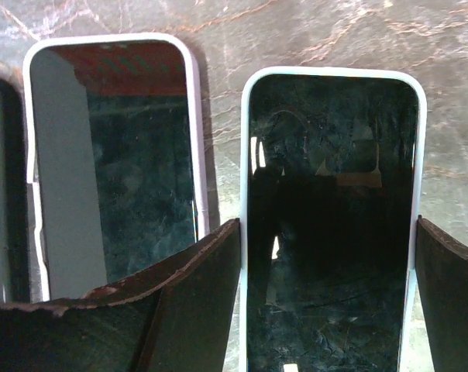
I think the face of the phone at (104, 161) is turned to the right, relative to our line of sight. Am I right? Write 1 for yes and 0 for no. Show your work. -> Normal (right, down, forward): [-0.23, 0.00, -0.97]
Result: 0
